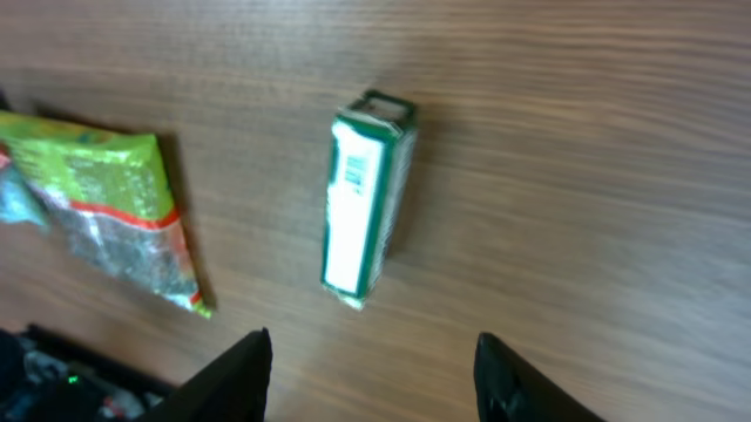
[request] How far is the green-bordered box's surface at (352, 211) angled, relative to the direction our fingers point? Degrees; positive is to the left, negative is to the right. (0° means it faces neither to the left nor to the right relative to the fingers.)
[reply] 21
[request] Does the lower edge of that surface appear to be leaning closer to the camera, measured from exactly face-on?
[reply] no
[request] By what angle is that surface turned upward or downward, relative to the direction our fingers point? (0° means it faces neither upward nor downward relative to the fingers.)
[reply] 9 degrees down
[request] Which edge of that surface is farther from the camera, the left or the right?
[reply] left
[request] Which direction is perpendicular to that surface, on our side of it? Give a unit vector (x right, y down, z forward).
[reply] x=-0.35, y=0.51, z=-0.78
